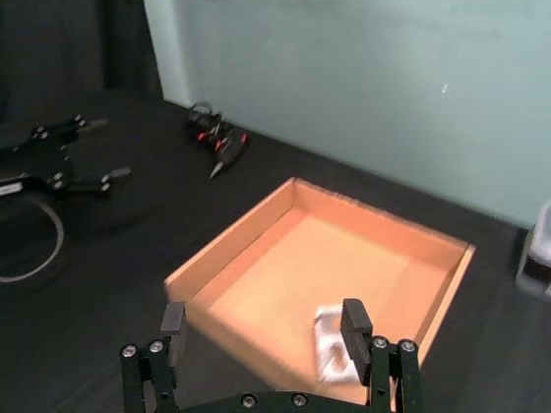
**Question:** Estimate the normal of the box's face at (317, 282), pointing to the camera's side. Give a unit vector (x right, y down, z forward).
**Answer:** [0.03, -0.79, -0.61]

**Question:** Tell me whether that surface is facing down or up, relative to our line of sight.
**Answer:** Up

